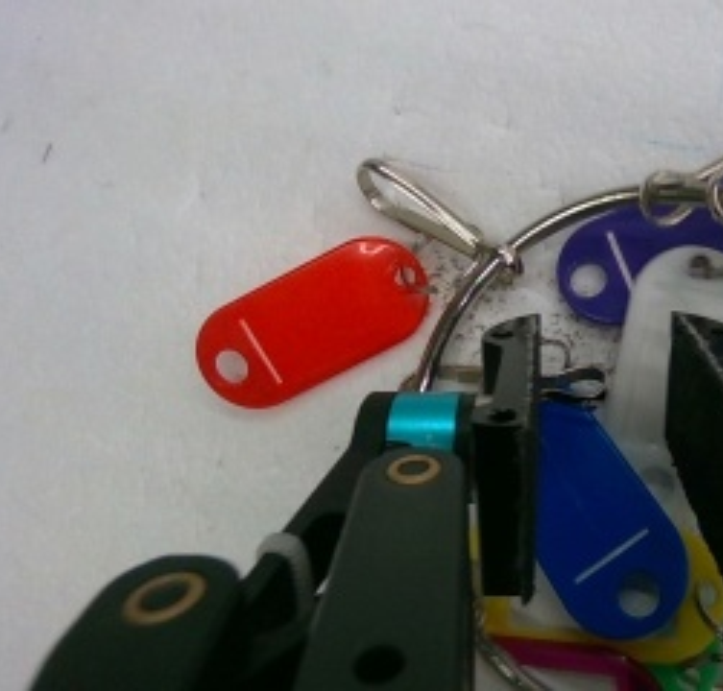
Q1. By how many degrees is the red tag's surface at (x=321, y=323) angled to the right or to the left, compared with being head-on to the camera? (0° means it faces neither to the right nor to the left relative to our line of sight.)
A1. left by 19°

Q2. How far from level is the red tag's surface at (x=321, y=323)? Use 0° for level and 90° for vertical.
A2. 21°

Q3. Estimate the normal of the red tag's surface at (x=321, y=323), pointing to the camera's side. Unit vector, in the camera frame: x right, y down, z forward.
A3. [-0.26, 0.17, -0.95]

